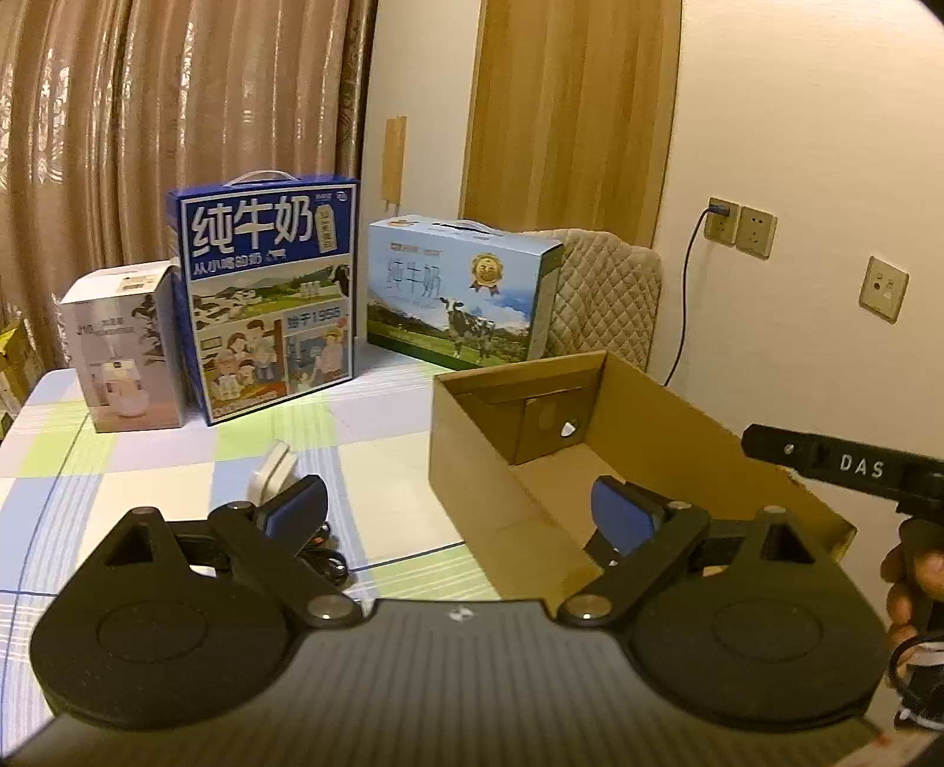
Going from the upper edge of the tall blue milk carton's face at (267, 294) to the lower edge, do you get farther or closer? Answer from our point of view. Farther.
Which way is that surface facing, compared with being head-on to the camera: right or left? Right.
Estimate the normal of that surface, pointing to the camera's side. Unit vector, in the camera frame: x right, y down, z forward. [0.70, 0.42, -0.58]
